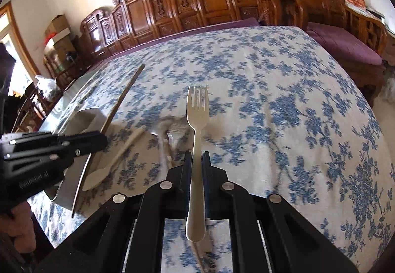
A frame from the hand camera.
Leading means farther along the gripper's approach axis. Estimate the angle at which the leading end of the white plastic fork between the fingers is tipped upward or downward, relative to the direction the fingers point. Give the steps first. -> Ends: upper column 197, row 86; lower column 196, row 242
Axis, lower to upper (right, down, forward): (0.00, -0.72, 0.70)
Fingers: (-0.01, -0.37, 0.93)
Result: 24° up
